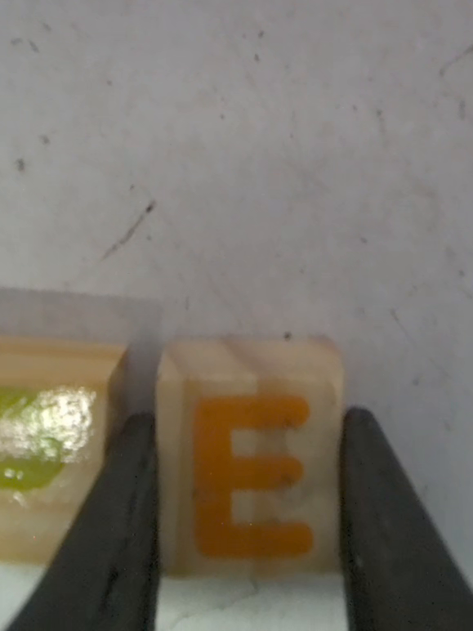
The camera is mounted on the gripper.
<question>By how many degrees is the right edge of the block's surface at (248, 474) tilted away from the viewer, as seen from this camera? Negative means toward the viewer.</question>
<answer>-1</answer>
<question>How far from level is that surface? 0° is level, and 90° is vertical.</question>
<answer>1 degree</answer>
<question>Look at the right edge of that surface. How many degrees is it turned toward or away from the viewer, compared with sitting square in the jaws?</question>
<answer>1 degree toward</answer>
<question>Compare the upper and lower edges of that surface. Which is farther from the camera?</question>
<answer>Lower</answer>
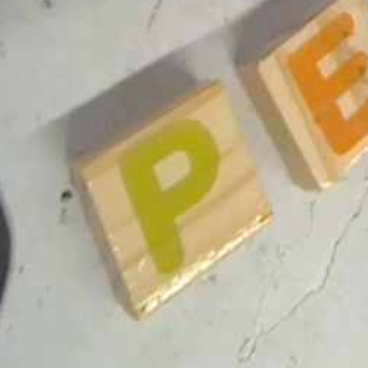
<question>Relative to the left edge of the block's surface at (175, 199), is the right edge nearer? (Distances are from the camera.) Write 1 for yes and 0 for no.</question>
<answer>0</answer>
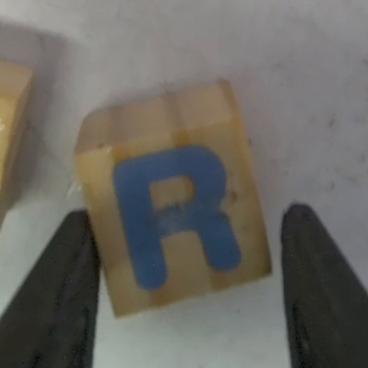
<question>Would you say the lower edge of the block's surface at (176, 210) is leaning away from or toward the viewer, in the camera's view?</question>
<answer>Away</answer>
